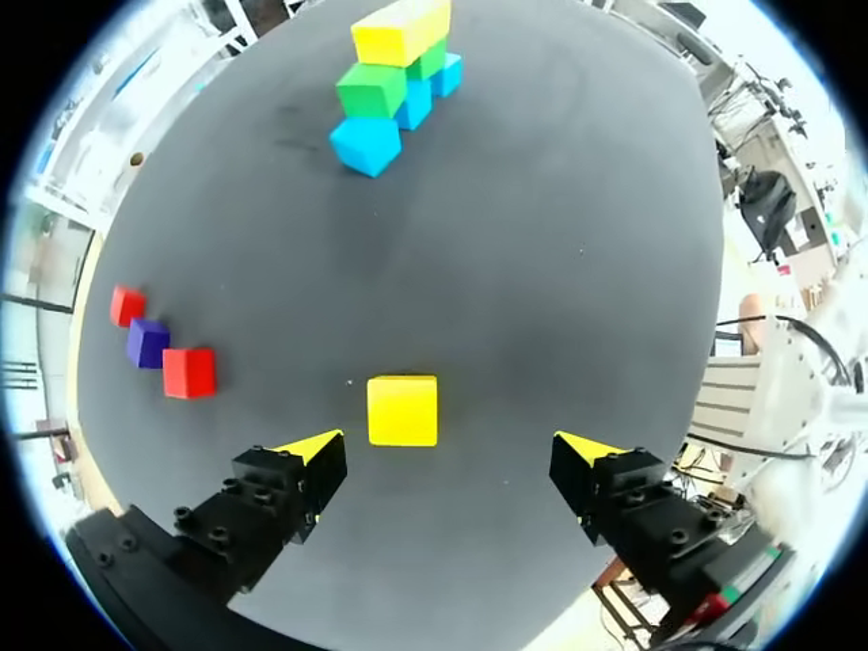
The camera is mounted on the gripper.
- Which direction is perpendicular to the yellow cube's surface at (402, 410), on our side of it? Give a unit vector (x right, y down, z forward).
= (0.01, -0.11, -0.99)
